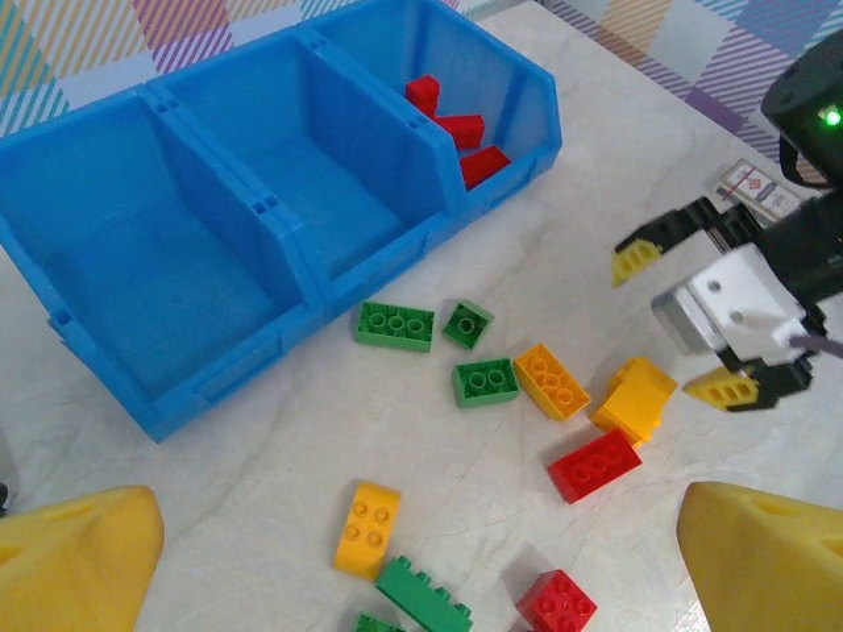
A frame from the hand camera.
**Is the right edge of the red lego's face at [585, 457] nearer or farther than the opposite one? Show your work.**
Normal (right, down, forward): x=0.09, y=-0.46, z=-0.88
Result: Farther.

